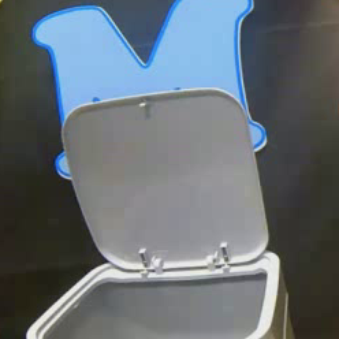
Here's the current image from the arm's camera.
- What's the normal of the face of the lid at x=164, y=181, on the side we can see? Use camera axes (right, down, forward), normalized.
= [-0.23, 0.28, -0.93]
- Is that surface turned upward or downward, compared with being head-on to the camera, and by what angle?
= Down by 18 deg.
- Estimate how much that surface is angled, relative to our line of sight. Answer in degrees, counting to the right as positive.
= -15
